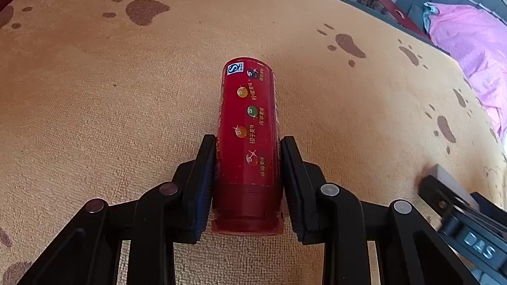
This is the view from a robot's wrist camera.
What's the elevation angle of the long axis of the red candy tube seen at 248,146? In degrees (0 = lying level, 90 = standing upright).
5°
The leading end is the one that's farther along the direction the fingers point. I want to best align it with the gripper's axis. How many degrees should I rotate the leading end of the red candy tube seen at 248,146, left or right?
turn it left by 1°
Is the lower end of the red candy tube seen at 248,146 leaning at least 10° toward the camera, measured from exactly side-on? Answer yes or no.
yes
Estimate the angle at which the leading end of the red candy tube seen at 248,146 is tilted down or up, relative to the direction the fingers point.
up by 36°
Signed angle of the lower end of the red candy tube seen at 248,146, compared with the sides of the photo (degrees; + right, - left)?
-1
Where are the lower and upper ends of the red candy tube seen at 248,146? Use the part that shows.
247,236 and 249,56
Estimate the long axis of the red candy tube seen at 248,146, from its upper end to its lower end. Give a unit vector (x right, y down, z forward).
[0.00, 0.92, -0.40]
